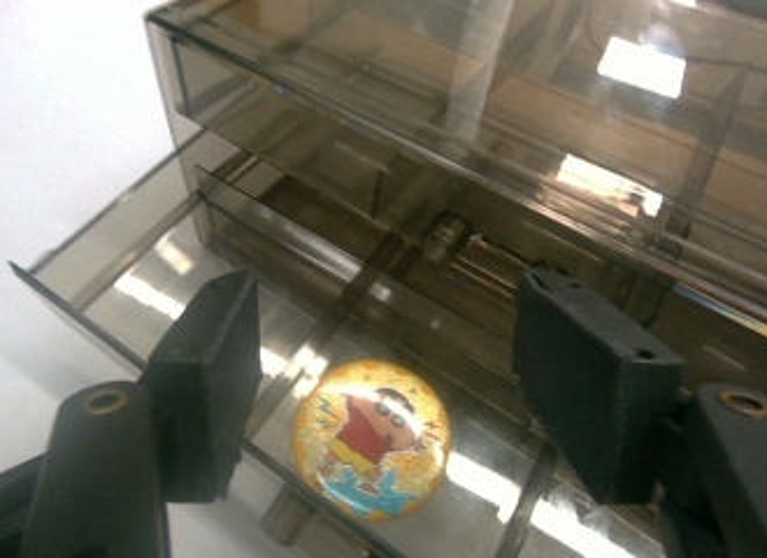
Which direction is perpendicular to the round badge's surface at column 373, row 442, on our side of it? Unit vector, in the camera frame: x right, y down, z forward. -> (0.10, -0.60, -0.79)
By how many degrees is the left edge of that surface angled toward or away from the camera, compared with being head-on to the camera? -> Toward the camera by 5°
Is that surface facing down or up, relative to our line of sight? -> Up
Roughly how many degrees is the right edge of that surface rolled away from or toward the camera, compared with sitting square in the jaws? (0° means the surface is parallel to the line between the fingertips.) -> Away from the camera by 2°
